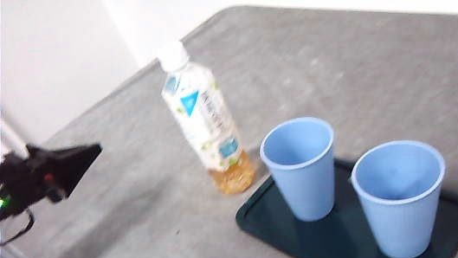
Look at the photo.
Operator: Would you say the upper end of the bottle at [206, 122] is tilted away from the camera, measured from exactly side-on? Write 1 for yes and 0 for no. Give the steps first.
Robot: Ends: upper [167, 44]; lower [240, 191]
Axis, lower to upper (right, down, forward): x=-0.37, y=-0.82, z=-0.44
Result: 0
